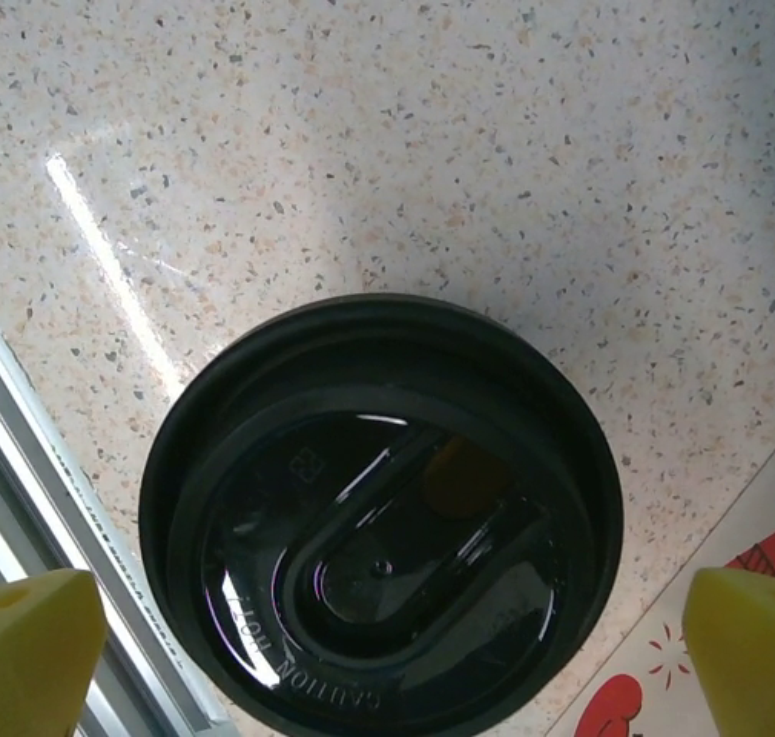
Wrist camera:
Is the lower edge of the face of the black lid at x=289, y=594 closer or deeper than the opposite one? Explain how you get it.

Normal (right, down, forward): x=0.01, y=0.25, z=-0.97
Result: deeper

